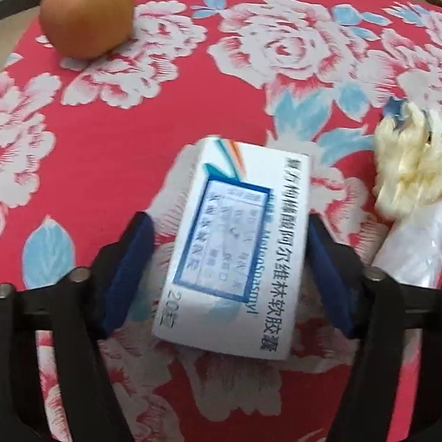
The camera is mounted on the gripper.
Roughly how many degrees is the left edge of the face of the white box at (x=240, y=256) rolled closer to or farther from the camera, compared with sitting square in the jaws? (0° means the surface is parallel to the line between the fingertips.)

closer to the camera by 2 degrees

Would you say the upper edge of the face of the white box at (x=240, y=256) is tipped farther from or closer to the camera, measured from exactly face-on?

farther from the camera

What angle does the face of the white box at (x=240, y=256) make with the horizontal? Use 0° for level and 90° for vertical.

2 degrees

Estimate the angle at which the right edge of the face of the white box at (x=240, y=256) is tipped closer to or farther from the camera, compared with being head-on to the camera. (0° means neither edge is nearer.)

farther from the camera by 5 degrees

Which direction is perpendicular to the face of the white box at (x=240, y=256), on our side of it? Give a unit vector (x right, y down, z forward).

[0.02, -0.30, -0.95]

